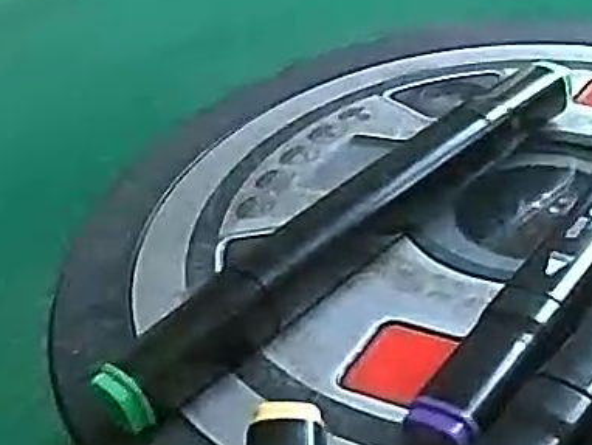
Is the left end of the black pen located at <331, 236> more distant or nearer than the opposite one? nearer
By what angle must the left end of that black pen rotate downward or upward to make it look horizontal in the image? turn it up by 38°
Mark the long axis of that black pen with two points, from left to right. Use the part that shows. <112, 414> and <558, 69>
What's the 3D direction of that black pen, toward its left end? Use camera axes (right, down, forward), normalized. (-0.69, 0.53, -0.50)
